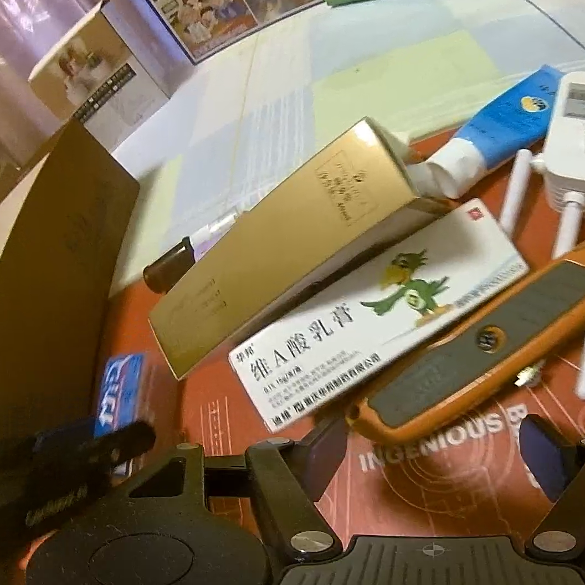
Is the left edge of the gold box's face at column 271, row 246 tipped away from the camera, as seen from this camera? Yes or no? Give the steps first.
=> Normal (right, down, forward): [-0.55, 0.09, -0.83]
Result: yes
